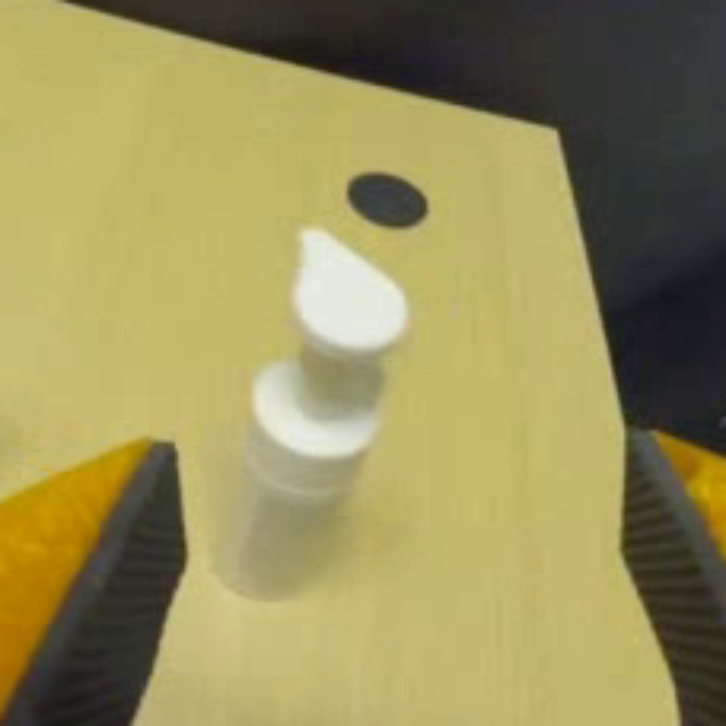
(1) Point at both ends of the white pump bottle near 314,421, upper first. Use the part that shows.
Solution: 363,240 and 265,601
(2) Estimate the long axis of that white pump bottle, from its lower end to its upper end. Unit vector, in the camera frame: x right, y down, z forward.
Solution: [0.19, -0.73, -0.66]
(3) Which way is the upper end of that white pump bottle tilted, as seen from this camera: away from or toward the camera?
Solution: toward
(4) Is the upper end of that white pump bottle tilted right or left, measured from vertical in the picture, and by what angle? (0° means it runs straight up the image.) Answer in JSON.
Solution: {"direction": "right", "degrees": 15}
